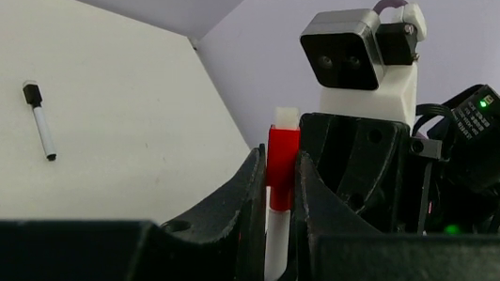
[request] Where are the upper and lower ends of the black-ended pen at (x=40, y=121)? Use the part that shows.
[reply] (x=29, y=80) and (x=52, y=160)
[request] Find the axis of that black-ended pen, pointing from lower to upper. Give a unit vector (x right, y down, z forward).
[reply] x=-0.40, y=-0.88, z=0.25
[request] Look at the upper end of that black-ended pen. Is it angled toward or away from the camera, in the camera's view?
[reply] away from the camera
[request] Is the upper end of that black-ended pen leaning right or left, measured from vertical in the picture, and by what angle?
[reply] left by 16°
